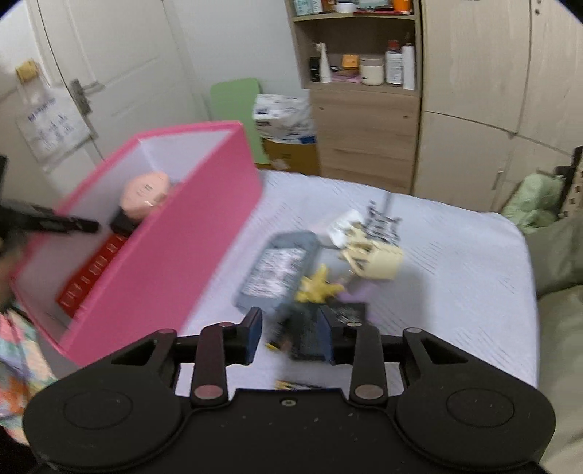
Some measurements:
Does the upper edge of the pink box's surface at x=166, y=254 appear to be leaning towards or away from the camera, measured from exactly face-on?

Towards.

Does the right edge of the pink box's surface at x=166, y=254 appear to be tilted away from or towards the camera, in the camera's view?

Away.

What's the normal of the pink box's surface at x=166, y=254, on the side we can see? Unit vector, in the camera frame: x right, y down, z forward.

[0.93, 0.15, -0.32]

